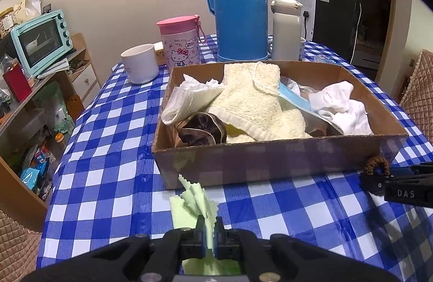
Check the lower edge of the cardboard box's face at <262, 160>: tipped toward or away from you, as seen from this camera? away from me
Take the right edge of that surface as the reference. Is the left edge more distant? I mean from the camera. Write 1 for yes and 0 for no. 0
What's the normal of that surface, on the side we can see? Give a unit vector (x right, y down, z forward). (0.07, 0.69, -0.72)
